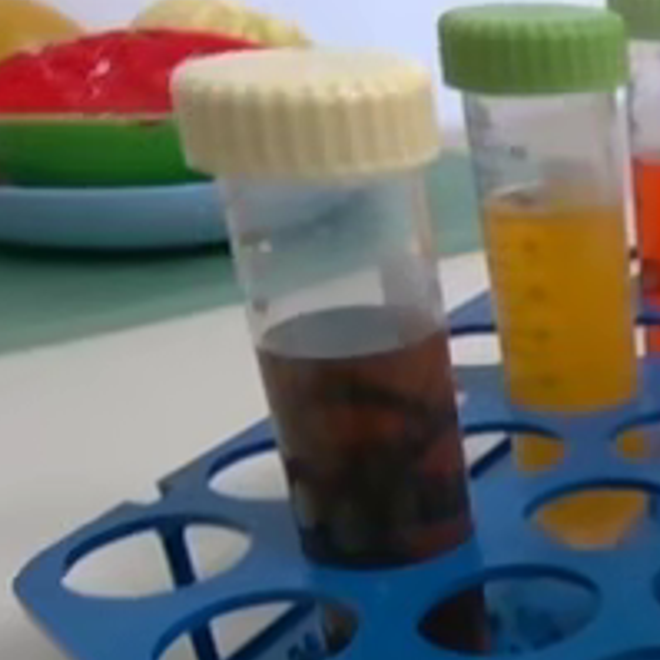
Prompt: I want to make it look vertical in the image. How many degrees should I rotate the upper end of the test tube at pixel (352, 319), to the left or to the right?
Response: Turn it right by 10°.

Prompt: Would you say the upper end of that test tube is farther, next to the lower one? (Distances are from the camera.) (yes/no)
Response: No.

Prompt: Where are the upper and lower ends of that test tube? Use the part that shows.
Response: (304, 49) and (396, 565)

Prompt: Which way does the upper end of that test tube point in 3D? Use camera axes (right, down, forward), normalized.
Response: [-0.13, -0.92, -0.36]

